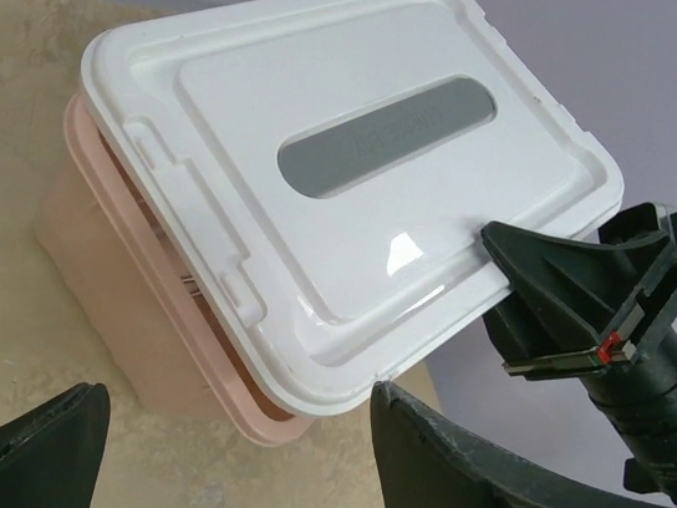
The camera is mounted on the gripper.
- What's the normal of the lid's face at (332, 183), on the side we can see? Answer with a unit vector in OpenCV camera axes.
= (0.42, -0.42, -0.80)
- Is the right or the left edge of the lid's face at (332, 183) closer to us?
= The left edge
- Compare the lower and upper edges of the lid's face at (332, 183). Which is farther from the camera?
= The upper edge
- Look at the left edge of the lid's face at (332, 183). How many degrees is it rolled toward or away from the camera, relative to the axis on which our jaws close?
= Toward the camera by 18 deg
